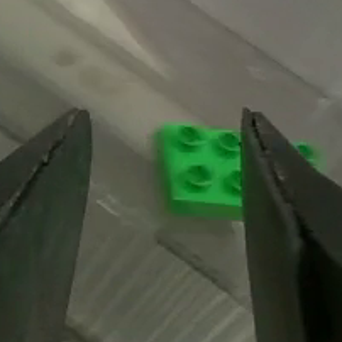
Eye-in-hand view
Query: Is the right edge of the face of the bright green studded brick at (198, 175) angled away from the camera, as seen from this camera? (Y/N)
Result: Y
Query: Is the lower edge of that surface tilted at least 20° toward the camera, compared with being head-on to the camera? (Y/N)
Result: Y
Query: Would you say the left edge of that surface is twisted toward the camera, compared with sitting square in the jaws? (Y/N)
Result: Y
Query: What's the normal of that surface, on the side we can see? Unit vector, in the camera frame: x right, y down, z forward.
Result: (0.32, -0.51, -0.80)
